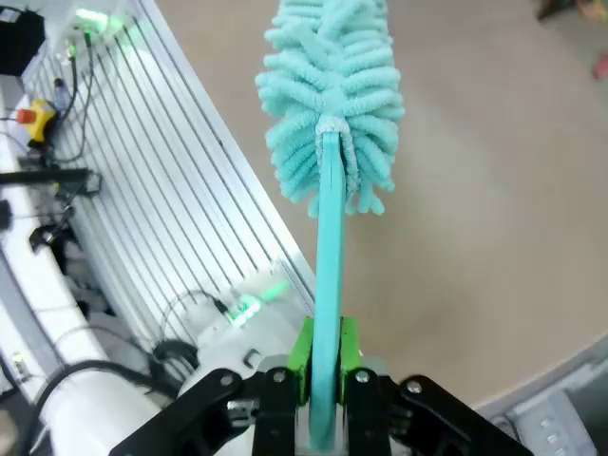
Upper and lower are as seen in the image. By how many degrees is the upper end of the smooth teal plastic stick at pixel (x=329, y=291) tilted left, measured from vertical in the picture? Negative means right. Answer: -3
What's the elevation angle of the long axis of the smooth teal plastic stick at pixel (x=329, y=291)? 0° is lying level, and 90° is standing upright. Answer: 19°
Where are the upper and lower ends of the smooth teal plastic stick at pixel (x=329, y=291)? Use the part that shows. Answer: (x=334, y=132) and (x=320, y=450)
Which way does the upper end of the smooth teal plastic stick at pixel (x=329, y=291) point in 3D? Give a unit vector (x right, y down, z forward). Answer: (0.05, -0.98, 0.17)
